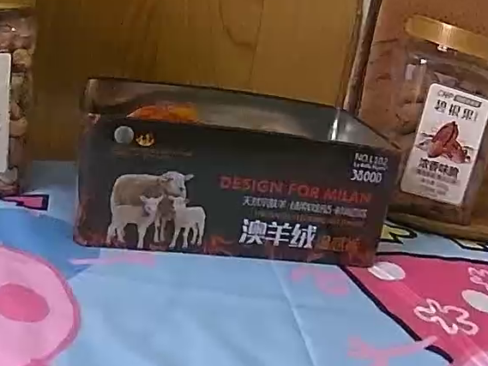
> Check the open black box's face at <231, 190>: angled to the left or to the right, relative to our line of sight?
right
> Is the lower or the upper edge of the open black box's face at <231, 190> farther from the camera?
lower
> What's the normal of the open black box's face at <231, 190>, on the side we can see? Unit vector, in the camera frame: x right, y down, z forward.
(0.21, 0.34, -0.92)
